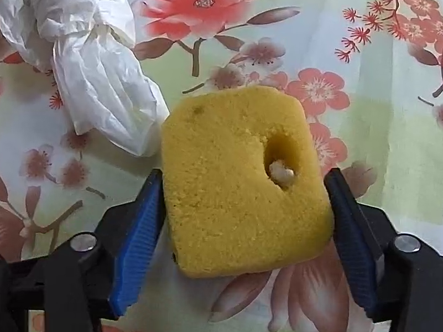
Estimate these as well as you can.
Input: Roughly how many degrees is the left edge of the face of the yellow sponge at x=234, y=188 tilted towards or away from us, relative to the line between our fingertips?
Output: away by 4°
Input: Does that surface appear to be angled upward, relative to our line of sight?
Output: yes
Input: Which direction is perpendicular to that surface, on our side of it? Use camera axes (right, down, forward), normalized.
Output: x=-0.13, y=-0.42, z=-0.90
